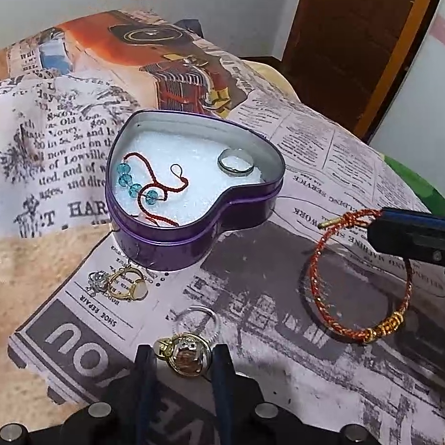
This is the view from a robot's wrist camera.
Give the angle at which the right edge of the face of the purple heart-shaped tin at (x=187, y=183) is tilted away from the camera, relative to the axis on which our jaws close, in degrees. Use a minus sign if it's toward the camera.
0
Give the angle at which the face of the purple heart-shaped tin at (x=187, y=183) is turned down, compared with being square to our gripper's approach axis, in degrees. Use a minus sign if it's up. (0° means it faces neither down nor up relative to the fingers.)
-44
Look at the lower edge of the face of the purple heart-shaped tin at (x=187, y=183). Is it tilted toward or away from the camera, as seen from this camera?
Toward
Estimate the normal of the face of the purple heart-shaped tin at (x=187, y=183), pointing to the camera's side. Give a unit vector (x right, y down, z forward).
[0.13, -0.65, -0.75]
